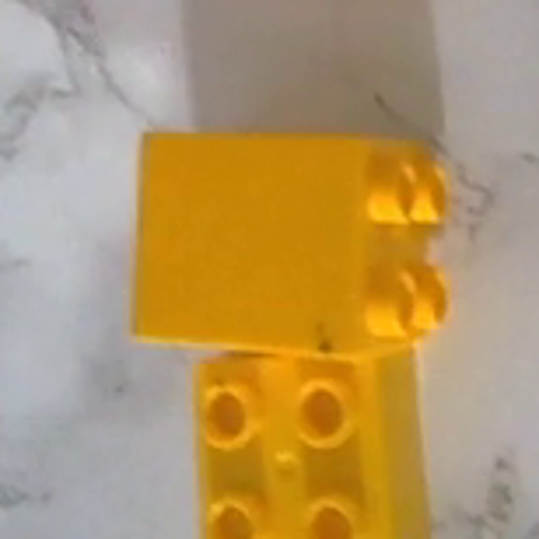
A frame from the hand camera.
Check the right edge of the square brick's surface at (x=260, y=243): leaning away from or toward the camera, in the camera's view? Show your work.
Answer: Normal (right, down, forward): (-0.41, 0.02, -0.91)
Result: toward the camera
